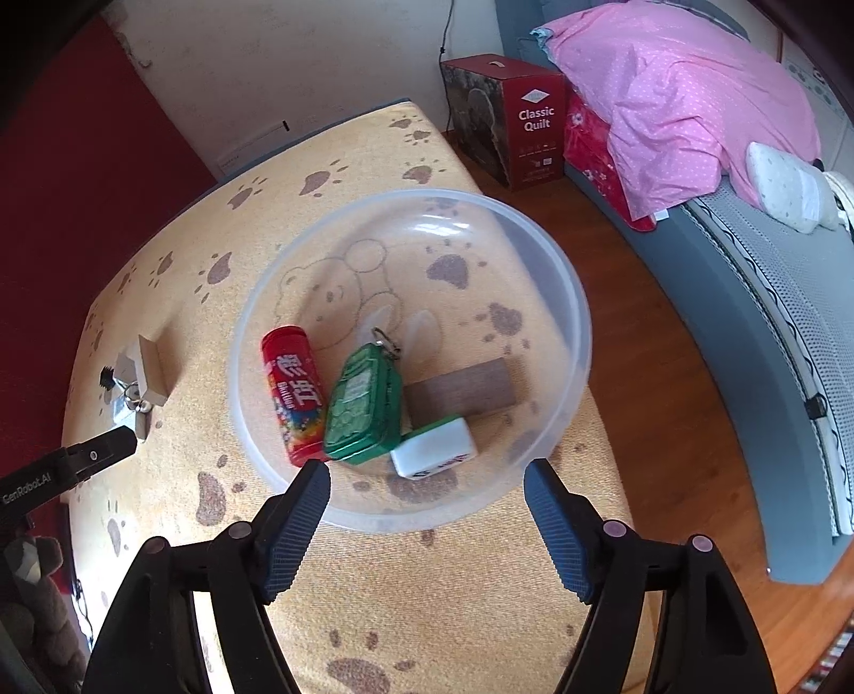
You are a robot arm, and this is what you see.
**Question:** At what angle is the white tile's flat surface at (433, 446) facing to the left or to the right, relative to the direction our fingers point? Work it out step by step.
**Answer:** Normal (right, down, forward): (-0.16, -0.37, -0.92)
Fingers: (0.00, -0.17, 0.99)
Result: left by 10°

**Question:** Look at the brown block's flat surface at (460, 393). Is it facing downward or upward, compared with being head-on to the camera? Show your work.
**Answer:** Normal (right, down, forward): (-0.19, -0.41, -0.89)
Result: up

